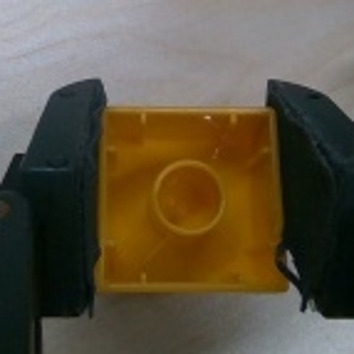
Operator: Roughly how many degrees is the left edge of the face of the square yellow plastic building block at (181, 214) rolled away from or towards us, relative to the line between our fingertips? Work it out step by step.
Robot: Normal (right, down, forward): [0.14, -0.19, -0.97]
Line between the fingertips: [1.00, 0.00, 0.07]
Result: 4 degrees towards us.
